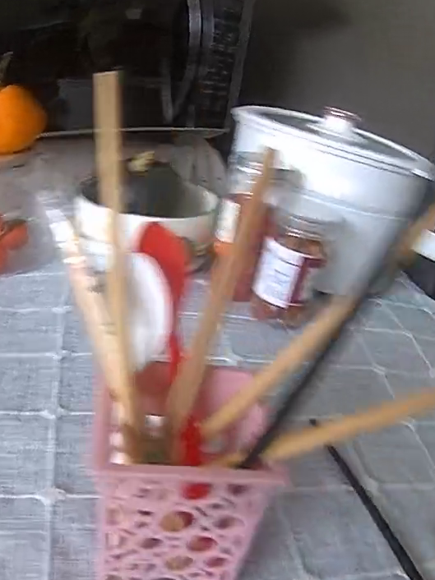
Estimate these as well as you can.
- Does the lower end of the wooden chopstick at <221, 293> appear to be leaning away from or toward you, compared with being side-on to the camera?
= Toward me.
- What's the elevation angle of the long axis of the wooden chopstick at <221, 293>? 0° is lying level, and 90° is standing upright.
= 55 degrees.
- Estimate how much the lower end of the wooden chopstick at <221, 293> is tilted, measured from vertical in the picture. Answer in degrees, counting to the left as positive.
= 21
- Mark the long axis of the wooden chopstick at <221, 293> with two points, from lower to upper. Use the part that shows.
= <166, 437> and <275, 150>
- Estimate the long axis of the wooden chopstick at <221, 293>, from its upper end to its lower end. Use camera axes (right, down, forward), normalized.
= (-0.35, 0.93, -0.14)
